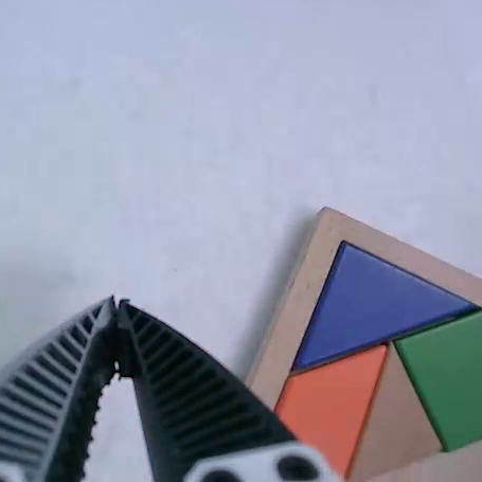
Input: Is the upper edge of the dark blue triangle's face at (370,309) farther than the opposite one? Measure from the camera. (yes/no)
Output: Yes
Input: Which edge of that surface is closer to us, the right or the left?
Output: Left
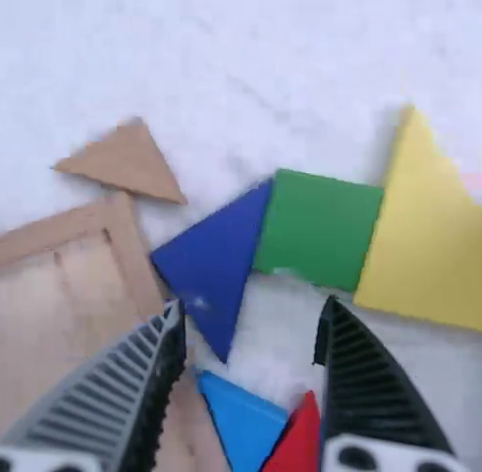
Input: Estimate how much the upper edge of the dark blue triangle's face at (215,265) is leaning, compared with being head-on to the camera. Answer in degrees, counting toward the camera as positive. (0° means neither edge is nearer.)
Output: 5
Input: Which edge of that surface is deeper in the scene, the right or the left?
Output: Left
